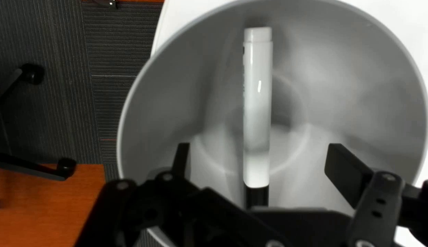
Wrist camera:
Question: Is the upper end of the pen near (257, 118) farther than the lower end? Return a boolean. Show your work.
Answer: Ends: upper (257, 27); lower (258, 209)
Axis, lower to upper (right, down, forward): (-0.07, -0.93, -0.35)
Result: False

